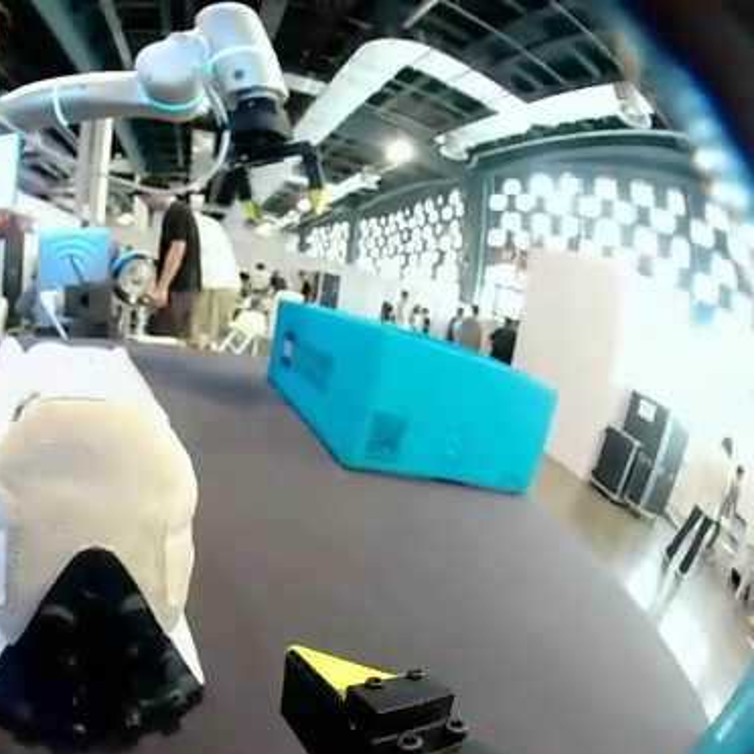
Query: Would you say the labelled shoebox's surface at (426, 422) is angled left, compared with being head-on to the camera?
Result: no
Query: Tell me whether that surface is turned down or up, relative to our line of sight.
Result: down
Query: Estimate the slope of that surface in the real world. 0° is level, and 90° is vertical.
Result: 89 deg
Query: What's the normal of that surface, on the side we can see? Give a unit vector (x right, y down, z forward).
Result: [0.45, 0.24, -0.86]
